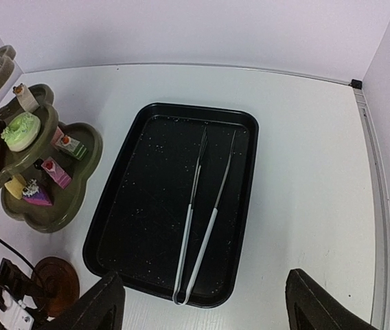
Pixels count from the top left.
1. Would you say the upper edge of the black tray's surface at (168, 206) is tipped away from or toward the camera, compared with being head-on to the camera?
Away.
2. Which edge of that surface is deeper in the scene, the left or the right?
Left.
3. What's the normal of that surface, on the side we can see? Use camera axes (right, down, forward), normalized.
(-0.11, -0.49, -0.86)
